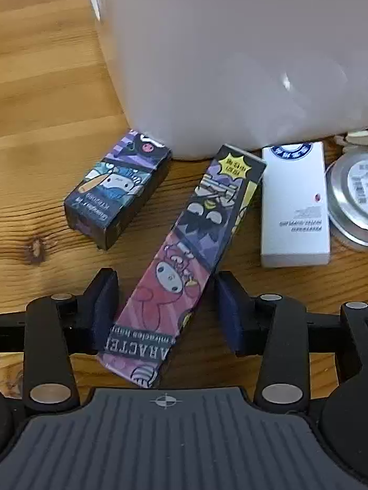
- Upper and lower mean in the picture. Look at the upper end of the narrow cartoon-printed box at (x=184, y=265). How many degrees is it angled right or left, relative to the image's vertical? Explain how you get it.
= Ends: upper (x=244, y=150); lower (x=121, y=376)
Result: 29 deg right
